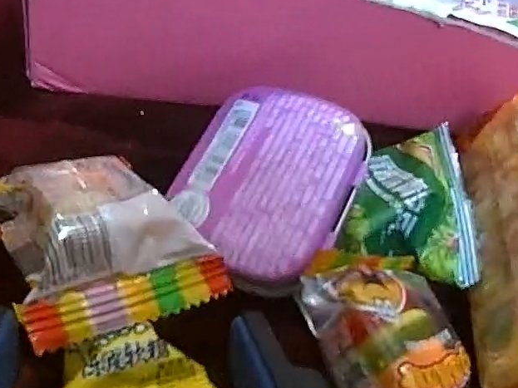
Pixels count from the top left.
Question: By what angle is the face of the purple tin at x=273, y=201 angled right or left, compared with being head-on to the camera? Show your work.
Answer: Normal (right, down, forward): [-0.13, -0.47, -0.87]
Result: Left by 7°.

